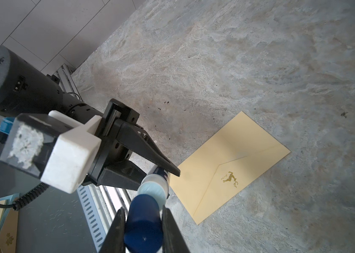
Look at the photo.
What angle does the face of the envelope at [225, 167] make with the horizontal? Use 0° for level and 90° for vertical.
0 degrees.
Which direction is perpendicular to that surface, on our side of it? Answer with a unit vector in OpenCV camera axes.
[-0.14, -0.30, -0.94]
